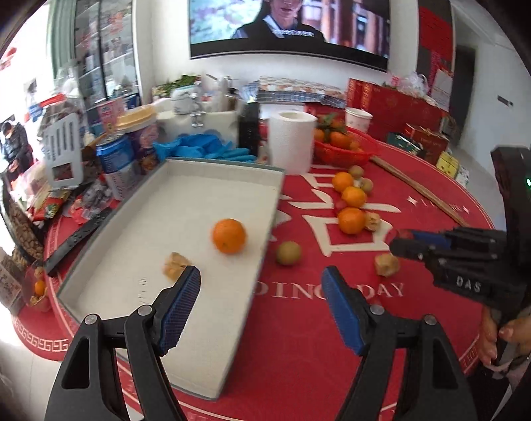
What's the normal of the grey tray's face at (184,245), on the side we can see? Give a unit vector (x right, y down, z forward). x=0.03, y=-0.74, z=-0.67
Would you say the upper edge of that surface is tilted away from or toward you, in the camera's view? Away from me
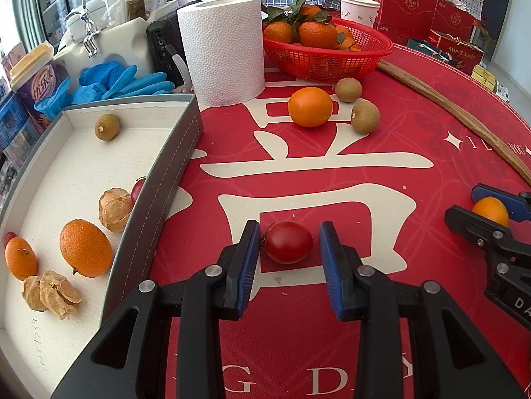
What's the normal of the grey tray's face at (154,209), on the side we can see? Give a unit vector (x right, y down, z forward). x=0.99, y=0.11, z=-0.08
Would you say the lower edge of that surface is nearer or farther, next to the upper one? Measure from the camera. Farther
